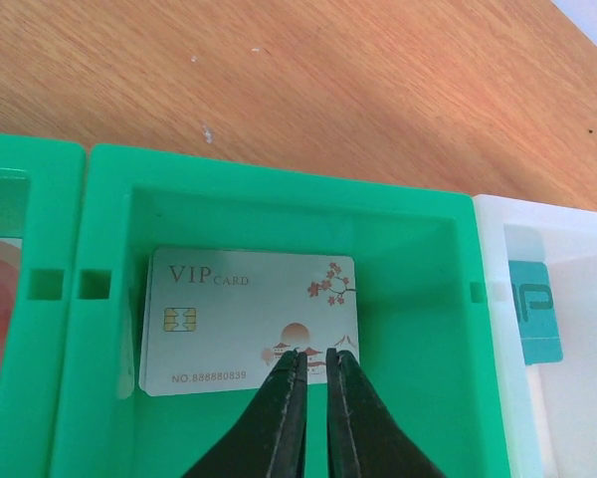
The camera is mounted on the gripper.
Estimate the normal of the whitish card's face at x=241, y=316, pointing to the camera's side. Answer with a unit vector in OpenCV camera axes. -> x=0.34, y=-0.23, z=-0.91
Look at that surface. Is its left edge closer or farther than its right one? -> Closer.
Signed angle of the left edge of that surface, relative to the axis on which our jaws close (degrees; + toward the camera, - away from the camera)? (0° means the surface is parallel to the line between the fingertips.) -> 23
